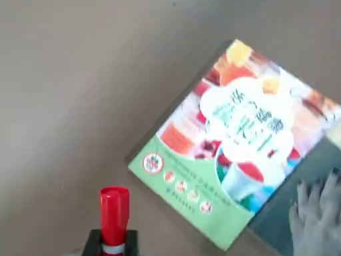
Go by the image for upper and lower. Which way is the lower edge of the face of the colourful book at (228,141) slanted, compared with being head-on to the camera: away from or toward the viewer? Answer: Toward.
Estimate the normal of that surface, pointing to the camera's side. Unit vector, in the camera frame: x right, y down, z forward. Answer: [0.02, -0.22, -0.97]
